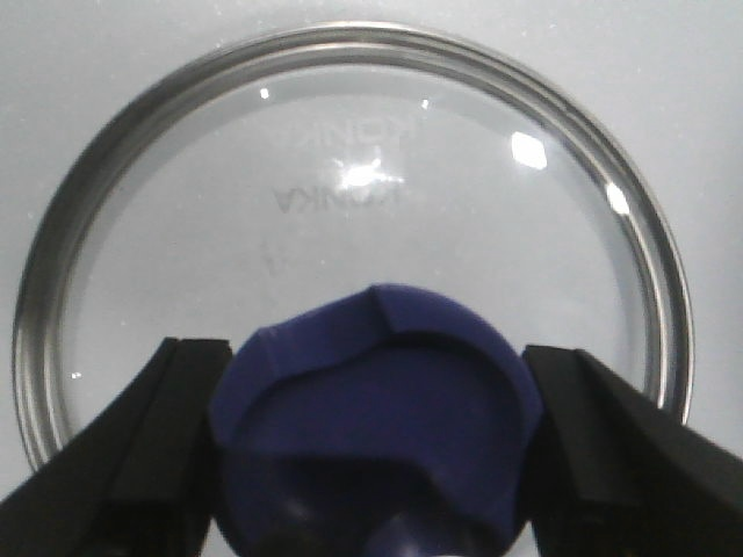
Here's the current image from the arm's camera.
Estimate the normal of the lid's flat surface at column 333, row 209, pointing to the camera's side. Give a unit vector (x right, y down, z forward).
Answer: x=0.06, y=0.14, z=-0.99
